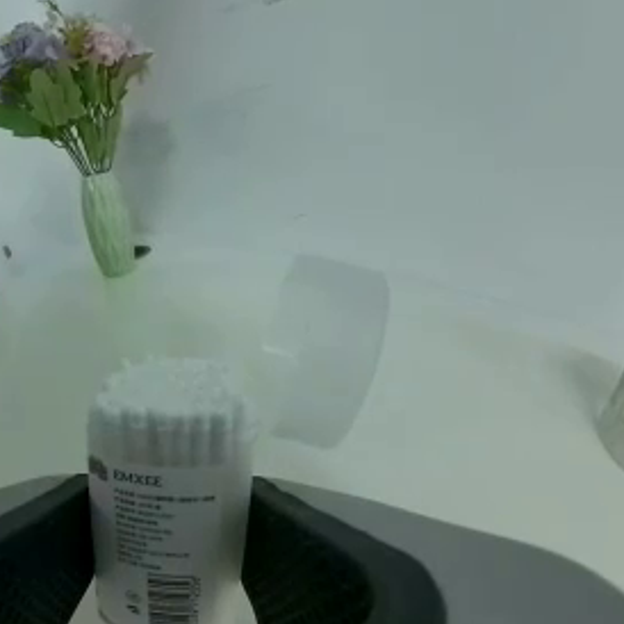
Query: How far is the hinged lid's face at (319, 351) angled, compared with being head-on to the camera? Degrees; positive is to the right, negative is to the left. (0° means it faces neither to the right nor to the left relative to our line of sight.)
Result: 5
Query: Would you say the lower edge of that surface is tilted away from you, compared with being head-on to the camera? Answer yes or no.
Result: No
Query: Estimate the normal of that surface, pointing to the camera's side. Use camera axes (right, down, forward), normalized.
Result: x=0.03, y=-0.86, z=-0.51
